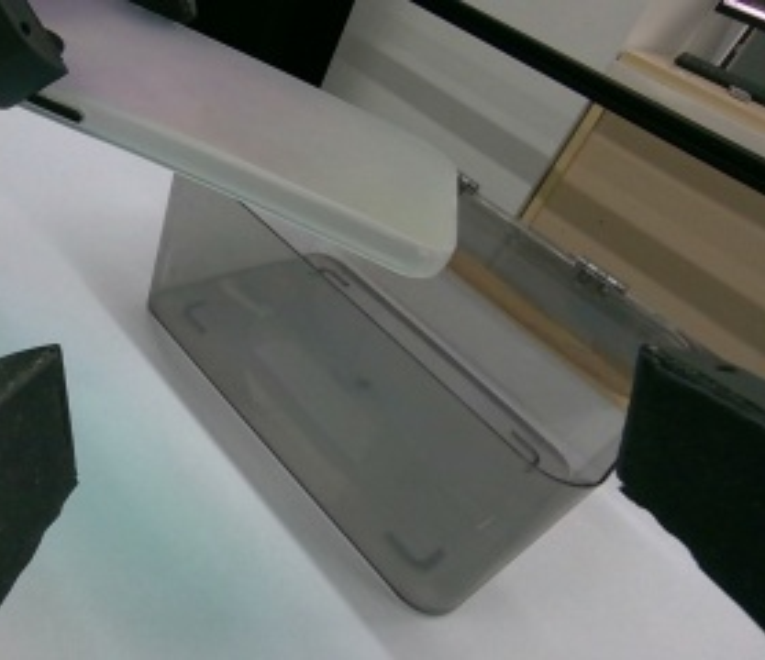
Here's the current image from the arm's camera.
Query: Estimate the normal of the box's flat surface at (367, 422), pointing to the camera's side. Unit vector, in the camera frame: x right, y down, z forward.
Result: x=-0.59, y=0.27, z=-0.76
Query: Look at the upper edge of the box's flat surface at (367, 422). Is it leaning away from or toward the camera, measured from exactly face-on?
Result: Toward.
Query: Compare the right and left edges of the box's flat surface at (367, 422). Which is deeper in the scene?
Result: Left.
